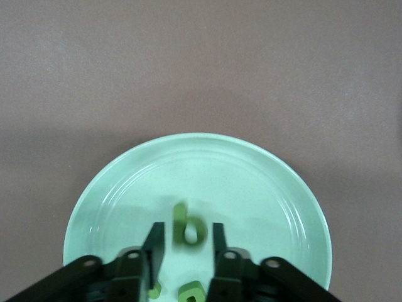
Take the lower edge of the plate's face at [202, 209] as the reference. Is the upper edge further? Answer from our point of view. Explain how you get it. Normal (right, down, forward): x=-0.01, y=0.14, z=-0.99
Result: no
